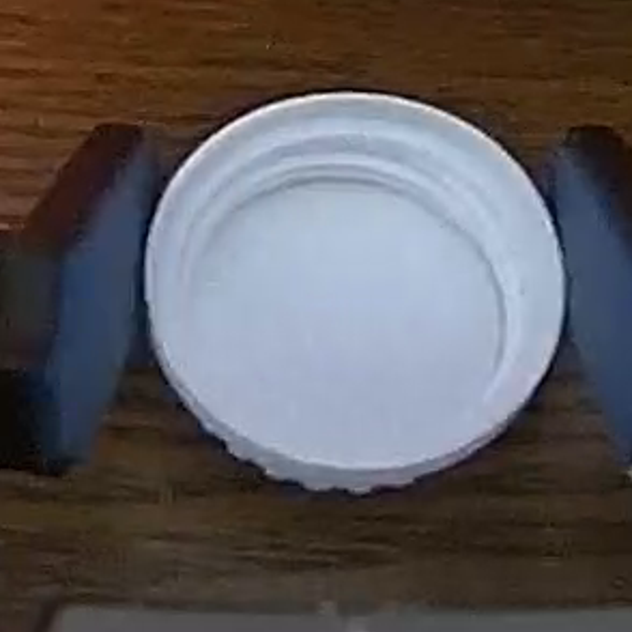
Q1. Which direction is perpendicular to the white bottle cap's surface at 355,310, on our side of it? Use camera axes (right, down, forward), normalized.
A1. (0.02, -0.33, -0.95)

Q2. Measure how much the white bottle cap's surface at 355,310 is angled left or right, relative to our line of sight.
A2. 3° right

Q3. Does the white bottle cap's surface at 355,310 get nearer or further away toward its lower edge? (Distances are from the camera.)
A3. Nearer

